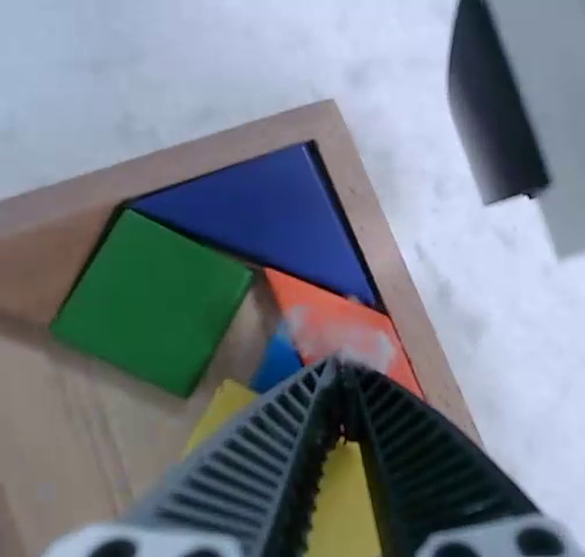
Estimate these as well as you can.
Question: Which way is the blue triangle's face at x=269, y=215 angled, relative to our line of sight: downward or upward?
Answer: Upward

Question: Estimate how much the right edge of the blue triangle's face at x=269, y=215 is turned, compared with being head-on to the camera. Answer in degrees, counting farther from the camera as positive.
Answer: -2

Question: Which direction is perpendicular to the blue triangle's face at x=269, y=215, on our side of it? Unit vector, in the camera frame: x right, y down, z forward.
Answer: [0.00, -0.10, -0.99]

